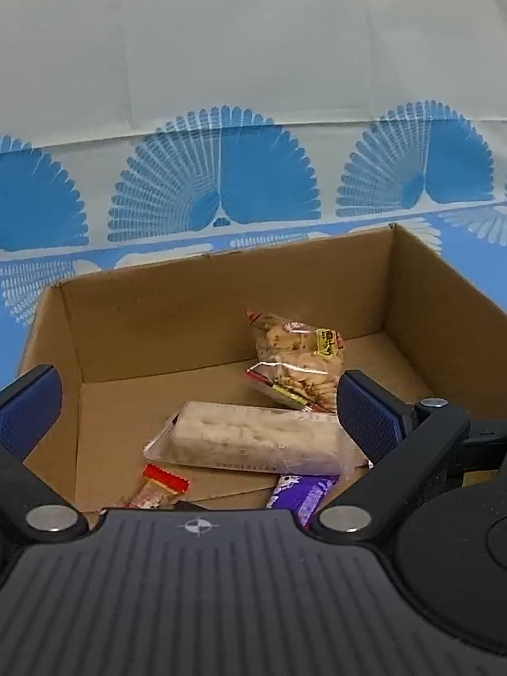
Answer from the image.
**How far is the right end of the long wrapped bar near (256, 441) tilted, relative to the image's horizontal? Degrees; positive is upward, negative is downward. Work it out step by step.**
Ends: right (366, 448); left (146, 429)
Result: -5

